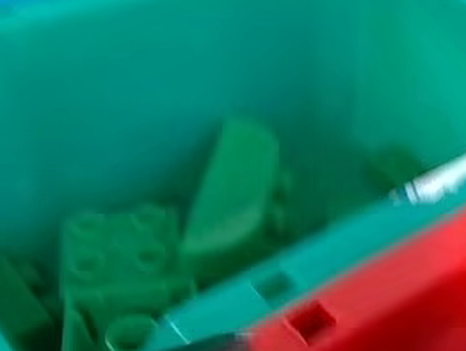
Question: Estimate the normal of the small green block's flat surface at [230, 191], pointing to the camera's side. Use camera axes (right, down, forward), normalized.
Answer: [-0.09, -0.75, -0.66]

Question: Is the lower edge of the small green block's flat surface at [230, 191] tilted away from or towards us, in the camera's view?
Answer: Towards us.

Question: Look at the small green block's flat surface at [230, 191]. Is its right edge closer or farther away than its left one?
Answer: Closer.

